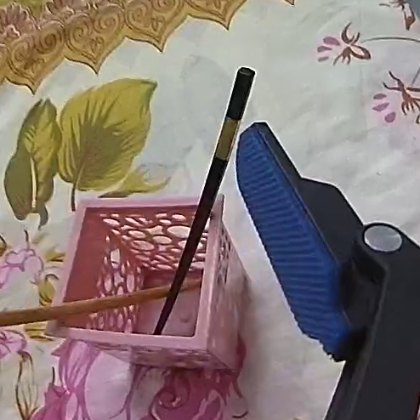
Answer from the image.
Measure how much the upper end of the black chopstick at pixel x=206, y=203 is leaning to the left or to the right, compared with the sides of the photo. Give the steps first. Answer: Ends: upper x=247, y=67; lower x=157, y=334
Result: To the right by 19°.
